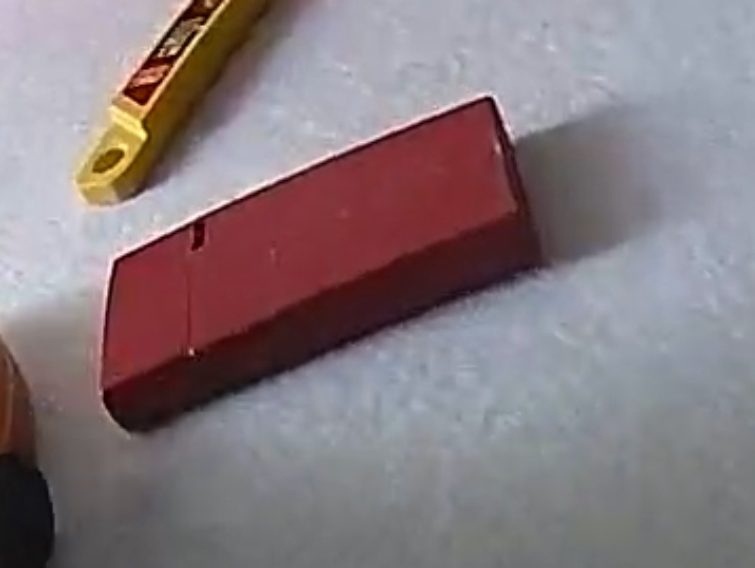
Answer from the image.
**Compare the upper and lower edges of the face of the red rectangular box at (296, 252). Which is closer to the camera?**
The lower edge

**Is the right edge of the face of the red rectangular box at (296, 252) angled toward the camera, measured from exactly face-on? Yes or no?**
Yes

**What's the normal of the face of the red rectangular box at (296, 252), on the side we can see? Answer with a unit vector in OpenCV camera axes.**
x=-0.38, y=-0.68, z=-0.63

